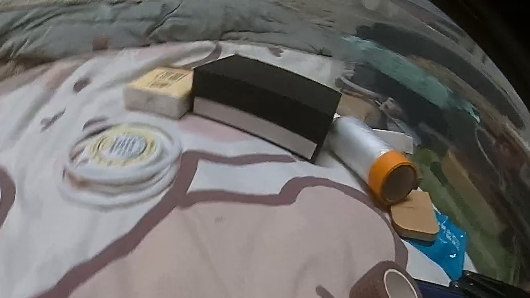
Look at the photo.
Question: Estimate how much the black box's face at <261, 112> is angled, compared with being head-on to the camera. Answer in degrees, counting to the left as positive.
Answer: 19

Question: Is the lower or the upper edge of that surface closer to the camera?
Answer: The upper edge.

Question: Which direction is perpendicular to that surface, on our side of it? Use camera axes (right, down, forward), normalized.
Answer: [-0.31, 0.40, -0.86]

